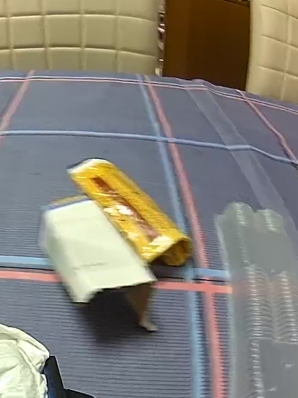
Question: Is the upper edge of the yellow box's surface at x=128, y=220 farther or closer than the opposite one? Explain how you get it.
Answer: Normal (right, down, forward): (0.10, -0.72, -0.69)
Result: Farther.

